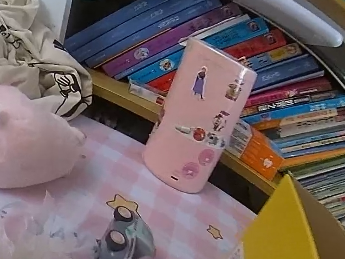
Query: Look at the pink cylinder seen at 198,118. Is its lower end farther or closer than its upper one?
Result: farther
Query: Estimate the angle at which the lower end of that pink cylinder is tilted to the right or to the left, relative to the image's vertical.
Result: left by 24 deg
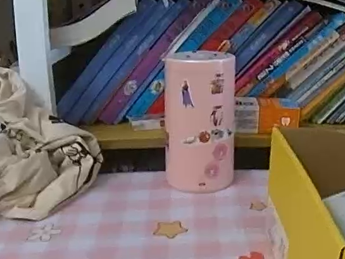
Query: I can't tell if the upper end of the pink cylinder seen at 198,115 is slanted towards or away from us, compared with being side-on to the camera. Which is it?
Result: towards
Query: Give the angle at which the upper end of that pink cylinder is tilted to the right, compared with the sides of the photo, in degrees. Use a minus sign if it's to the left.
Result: 2
